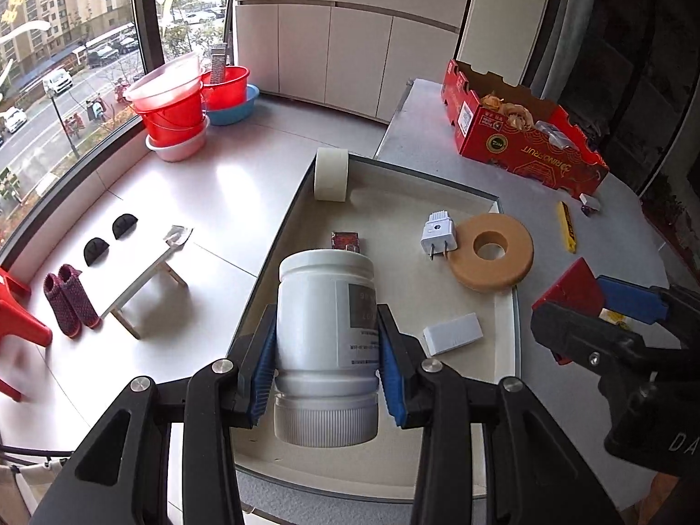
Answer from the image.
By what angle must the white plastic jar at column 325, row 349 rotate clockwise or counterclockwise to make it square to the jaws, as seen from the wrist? turn it 1 degree counterclockwise
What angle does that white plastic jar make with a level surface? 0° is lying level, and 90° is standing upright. 11 degrees
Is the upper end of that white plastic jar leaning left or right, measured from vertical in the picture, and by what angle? 0 degrees
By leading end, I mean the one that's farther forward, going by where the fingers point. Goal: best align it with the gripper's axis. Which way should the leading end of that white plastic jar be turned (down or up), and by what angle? turn it 50 degrees down
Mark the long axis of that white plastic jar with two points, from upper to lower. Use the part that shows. column 326, row 249 and column 324, row 447
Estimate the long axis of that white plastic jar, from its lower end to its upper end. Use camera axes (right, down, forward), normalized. [-0.02, -0.94, 0.35]
